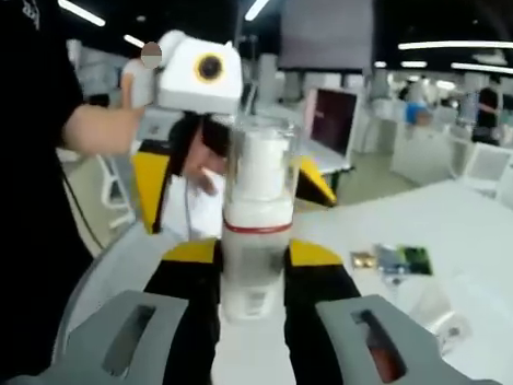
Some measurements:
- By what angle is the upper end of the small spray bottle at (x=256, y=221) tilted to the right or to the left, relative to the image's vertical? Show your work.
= Ends: upper (x=266, y=117); lower (x=245, y=322)
Result: 6° to the right.
